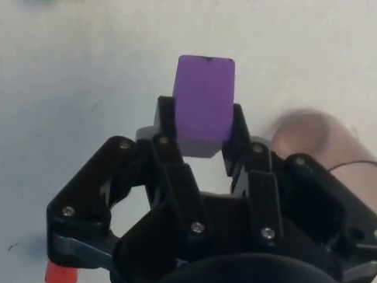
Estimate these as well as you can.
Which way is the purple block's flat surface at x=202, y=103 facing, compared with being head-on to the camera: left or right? Right
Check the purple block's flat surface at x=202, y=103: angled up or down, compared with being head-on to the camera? Up
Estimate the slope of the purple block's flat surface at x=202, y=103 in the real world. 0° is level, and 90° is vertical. 50 deg
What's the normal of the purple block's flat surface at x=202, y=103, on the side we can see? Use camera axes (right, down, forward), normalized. [0.13, -0.38, -0.92]
